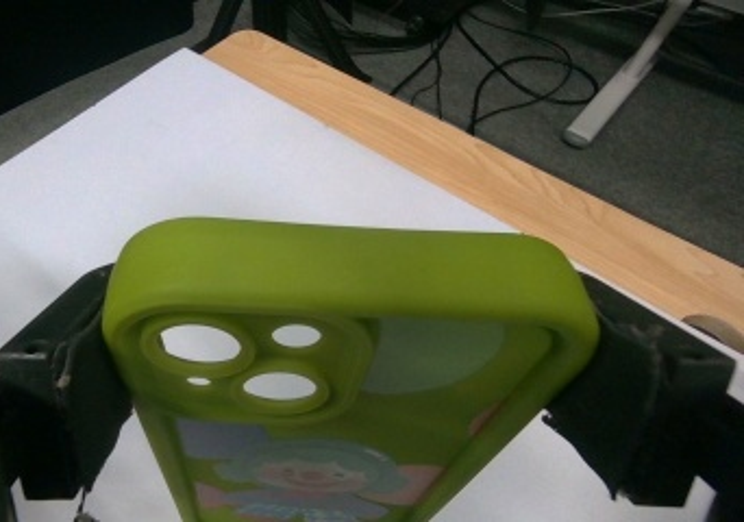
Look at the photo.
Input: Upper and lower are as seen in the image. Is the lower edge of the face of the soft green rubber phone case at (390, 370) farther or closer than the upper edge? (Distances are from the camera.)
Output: farther
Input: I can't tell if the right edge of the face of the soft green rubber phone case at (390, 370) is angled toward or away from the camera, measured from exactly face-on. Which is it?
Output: away from the camera
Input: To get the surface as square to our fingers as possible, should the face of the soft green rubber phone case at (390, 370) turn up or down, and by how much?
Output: turn it 27° up
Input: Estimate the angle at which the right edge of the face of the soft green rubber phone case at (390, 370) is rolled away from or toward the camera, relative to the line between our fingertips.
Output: 1° toward the camera
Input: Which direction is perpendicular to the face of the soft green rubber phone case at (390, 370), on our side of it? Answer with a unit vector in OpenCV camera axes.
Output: [0.11, 0.71, -0.70]
